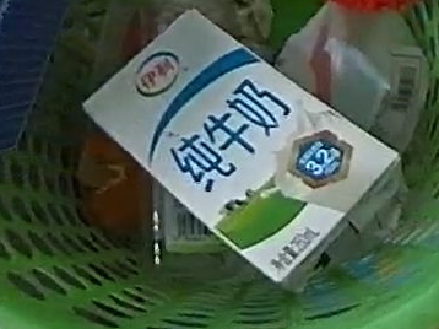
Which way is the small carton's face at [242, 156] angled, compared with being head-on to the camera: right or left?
Left
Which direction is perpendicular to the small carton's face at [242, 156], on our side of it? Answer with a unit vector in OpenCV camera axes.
x=-0.25, y=-0.27, z=-0.93
